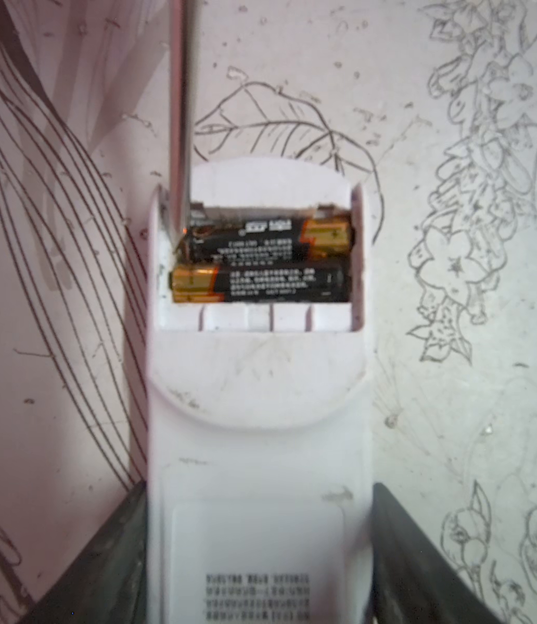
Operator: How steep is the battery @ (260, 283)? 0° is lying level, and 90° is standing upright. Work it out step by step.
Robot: Ends: right (349, 283); left (170, 284)
Axis, left to right (right, down, forward): [1.00, 0.00, -0.02]
Up: [0.00, -0.07, -1.00]
Result: 1 degree
